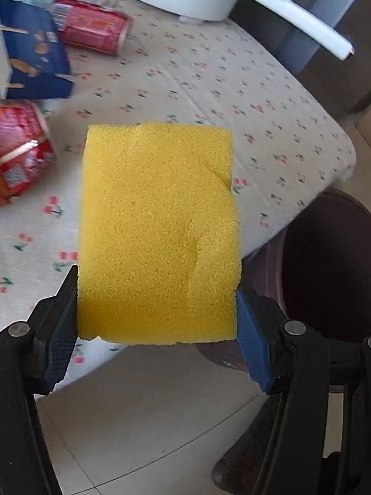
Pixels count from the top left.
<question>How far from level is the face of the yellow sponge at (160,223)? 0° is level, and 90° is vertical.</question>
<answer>18°</answer>
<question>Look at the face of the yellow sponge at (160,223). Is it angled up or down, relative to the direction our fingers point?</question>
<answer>up</answer>
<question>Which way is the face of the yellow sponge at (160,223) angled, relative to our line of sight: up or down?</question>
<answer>up</answer>
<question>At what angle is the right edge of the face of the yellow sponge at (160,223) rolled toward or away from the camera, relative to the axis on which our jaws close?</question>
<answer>away by 2°</answer>
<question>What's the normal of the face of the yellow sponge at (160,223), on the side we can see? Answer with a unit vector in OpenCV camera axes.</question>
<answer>[0.14, -0.10, -0.98]</answer>
